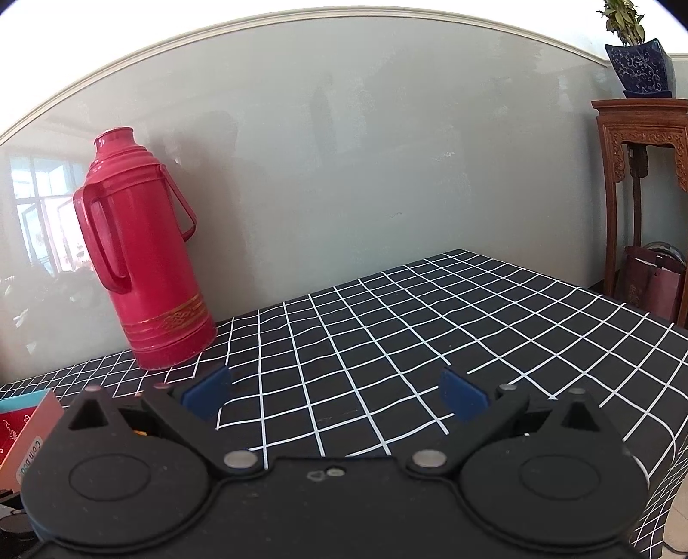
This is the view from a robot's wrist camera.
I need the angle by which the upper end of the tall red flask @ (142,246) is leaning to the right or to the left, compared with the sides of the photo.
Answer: 16 degrees to the left.
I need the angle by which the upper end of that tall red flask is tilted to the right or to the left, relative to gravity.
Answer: 1 degree to the right.
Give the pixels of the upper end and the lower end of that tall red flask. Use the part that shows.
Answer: (116,128) and (184,360)
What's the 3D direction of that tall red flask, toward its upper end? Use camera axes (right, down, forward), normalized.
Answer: [-0.20, -0.94, -0.29]
